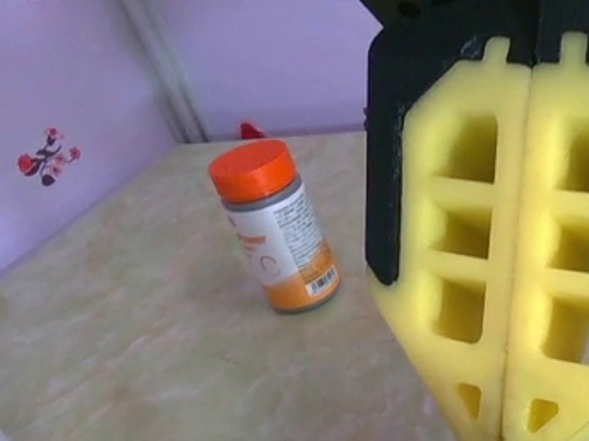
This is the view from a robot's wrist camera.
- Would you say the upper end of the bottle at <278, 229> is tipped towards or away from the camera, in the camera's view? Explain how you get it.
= Ends: upper <243, 144>; lower <310, 309>
Axis, lower to upper (right, down, forward): (-0.31, -0.87, -0.39)
Result: towards
